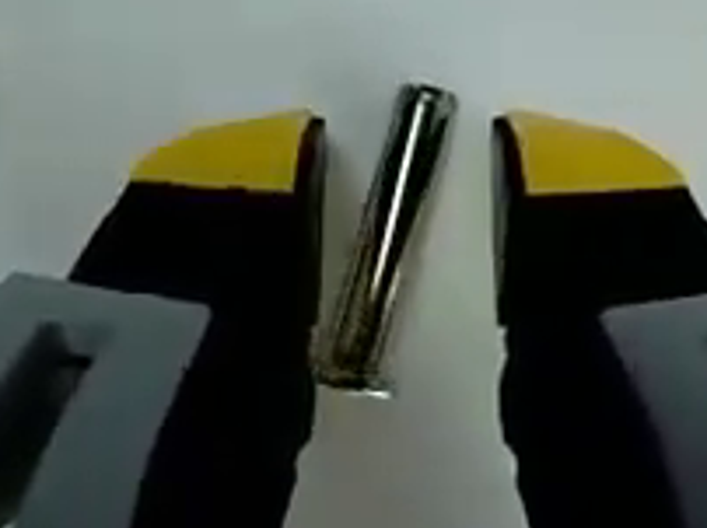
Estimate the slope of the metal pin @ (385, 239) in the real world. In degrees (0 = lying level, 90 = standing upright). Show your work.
Ends: upper (429, 85); lower (338, 389)
Axis, lower to upper (right, down, forward): (0.28, -0.96, -0.02)
Up: (-0.01, 0.00, -1.00)
Result: 1 deg.
